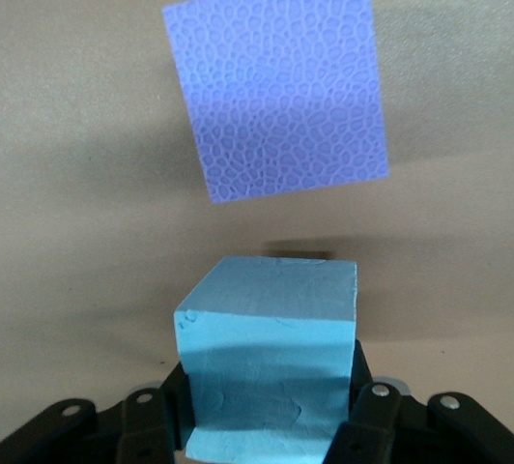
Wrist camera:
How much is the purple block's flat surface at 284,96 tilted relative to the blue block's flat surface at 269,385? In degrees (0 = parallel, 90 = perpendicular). 6°
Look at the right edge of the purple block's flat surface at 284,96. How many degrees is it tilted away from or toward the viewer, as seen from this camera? 7° toward
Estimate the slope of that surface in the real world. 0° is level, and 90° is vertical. 0°
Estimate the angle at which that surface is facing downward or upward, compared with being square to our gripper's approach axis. 12° down
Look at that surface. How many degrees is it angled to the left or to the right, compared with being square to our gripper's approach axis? 5° left
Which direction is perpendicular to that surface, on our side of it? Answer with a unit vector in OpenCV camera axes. x=-0.19, y=0.32, z=-0.93
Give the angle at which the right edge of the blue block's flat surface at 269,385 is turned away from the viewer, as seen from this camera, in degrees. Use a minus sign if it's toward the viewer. -13
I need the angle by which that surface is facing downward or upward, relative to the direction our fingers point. 7° down
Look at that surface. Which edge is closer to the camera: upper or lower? Upper
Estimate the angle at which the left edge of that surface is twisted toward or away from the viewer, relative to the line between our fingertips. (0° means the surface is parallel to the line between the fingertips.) 7° away
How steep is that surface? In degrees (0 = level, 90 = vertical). 6°
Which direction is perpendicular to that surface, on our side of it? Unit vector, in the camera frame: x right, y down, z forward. x=-0.22, y=0.23, z=-0.95
